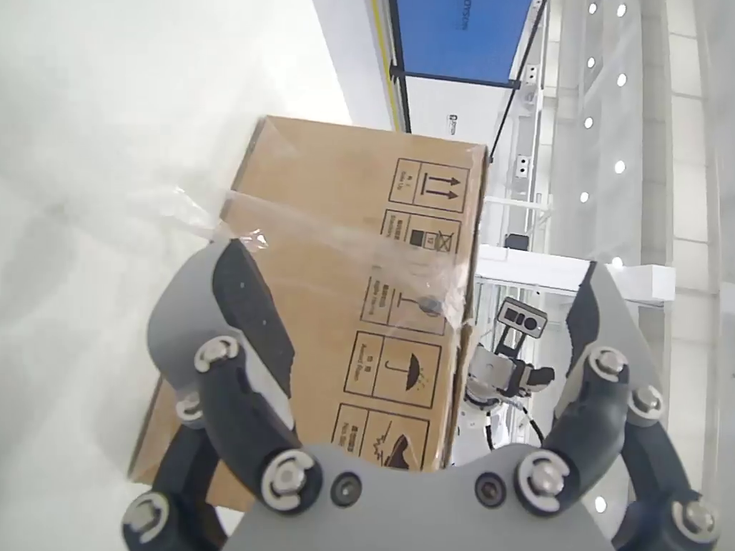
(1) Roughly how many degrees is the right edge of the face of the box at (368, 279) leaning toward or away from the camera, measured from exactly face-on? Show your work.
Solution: Normal (right, down, forward): (-0.17, -0.26, -0.95)
Result: 10 degrees toward the camera
